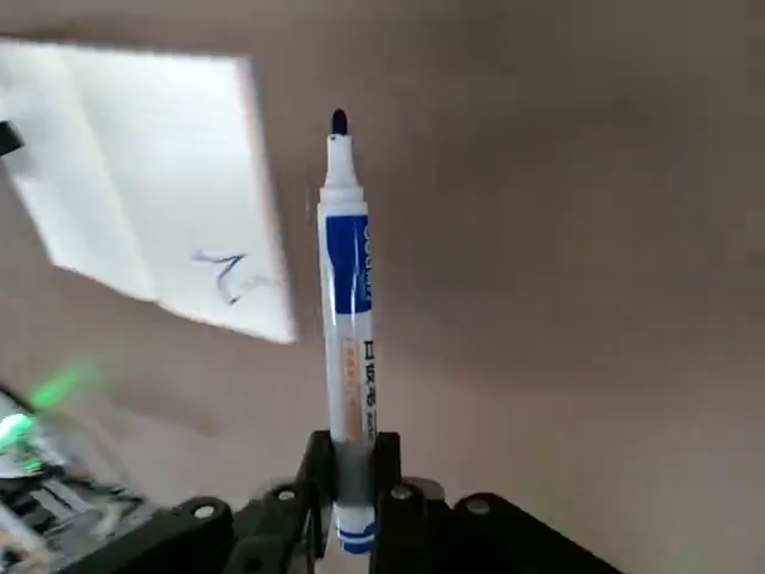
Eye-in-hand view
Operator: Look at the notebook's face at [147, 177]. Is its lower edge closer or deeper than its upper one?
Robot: deeper
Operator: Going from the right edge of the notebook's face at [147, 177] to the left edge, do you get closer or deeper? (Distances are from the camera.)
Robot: deeper
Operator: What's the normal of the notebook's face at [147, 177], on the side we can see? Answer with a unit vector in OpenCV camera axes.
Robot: x=-0.42, y=0.54, z=-0.73
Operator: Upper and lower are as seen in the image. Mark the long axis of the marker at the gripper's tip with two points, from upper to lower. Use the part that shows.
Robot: [340, 109] and [356, 553]
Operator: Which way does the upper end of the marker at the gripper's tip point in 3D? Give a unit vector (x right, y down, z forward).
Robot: x=-0.02, y=-0.98, z=-0.17
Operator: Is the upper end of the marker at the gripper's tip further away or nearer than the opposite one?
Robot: nearer
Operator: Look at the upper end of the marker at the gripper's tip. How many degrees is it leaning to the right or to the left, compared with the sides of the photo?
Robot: 2° left
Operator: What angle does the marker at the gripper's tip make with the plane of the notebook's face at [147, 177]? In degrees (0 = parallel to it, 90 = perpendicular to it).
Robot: 24°
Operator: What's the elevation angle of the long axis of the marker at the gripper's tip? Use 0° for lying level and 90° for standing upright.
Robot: 24°
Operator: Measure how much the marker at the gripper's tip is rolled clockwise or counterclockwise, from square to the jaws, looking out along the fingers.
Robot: 1° CCW
